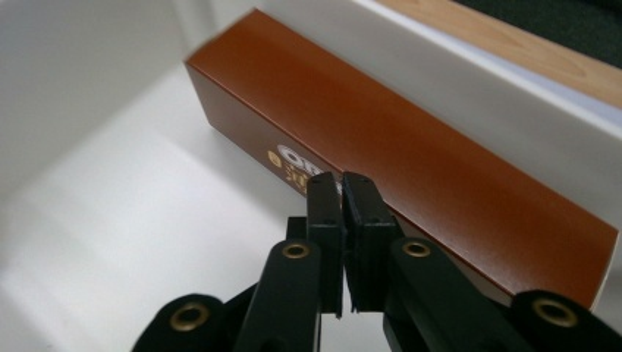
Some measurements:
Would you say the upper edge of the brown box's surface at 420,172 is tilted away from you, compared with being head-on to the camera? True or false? True.
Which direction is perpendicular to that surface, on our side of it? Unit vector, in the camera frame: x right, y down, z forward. [0.03, -0.44, -0.90]
